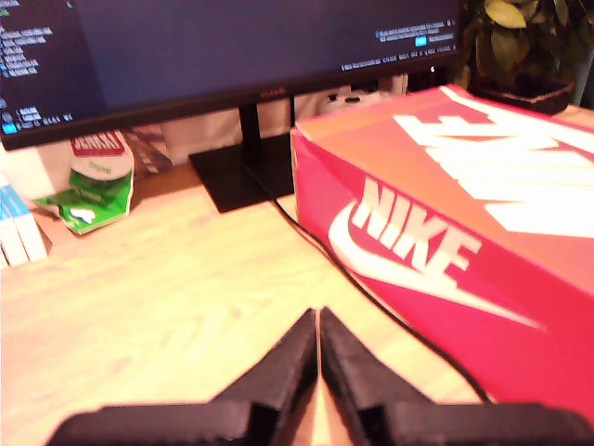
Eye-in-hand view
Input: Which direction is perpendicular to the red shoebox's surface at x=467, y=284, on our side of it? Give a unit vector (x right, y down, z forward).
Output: [-0.87, 0.27, -0.40]
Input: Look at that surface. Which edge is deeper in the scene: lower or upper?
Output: Lower.
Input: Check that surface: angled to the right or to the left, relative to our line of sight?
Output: Left.
